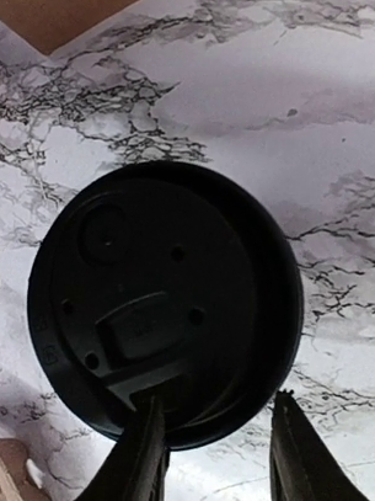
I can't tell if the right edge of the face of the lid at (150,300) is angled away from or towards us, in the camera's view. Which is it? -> towards us
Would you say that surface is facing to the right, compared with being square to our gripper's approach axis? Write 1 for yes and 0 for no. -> 0
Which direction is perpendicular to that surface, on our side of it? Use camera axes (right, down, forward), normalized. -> [-0.39, -0.13, -0.91]
